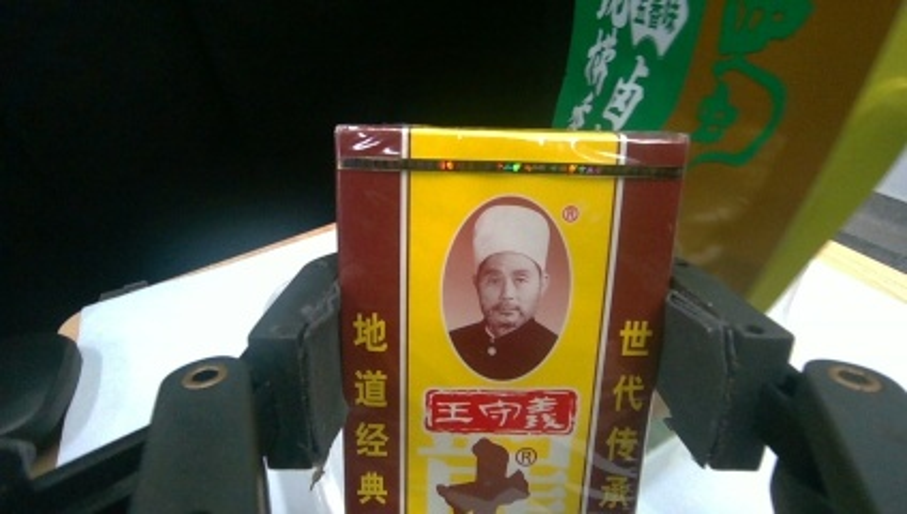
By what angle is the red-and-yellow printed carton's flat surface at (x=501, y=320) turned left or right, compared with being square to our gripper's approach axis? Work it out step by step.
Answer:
Normal (right, down, forward): x=0.01, y=0.21, z=-0.98
Fingers: x=-0.01, y=-0.31, z=0.95
Result: 0 degrees
